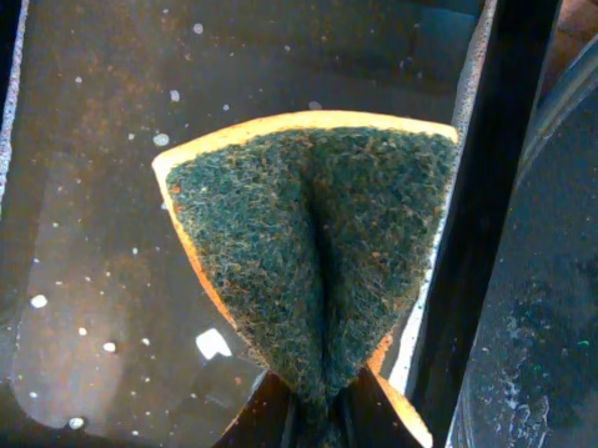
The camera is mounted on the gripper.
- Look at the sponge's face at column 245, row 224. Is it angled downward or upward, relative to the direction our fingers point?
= Up.
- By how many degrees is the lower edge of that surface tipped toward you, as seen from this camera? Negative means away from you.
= -1
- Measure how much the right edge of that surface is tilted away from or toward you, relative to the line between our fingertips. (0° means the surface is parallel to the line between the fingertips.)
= 2 degrees toward.
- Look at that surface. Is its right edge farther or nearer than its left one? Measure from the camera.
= Nearer.
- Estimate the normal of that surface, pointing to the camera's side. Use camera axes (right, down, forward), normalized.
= (-0.08, 0.02, -1.00)
